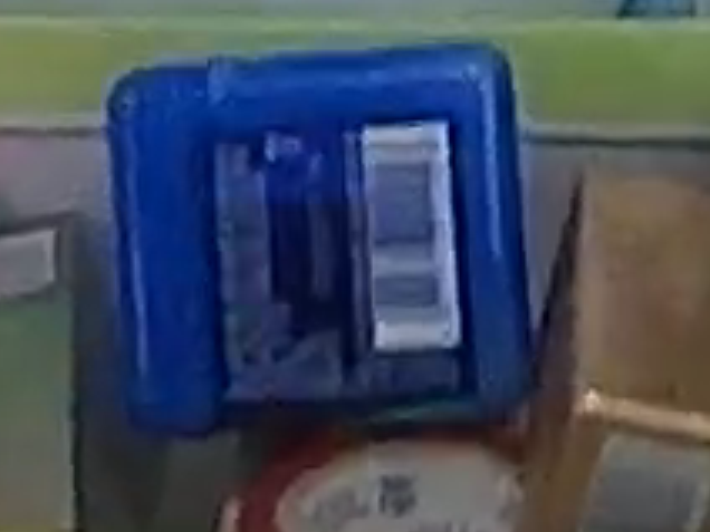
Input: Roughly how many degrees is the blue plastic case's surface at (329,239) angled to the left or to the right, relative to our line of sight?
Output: Left by 1°
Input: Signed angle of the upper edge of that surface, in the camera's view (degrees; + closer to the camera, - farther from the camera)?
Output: -2
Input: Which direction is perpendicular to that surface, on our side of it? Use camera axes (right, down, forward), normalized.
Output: (-0.01, -0.02, -1.00)
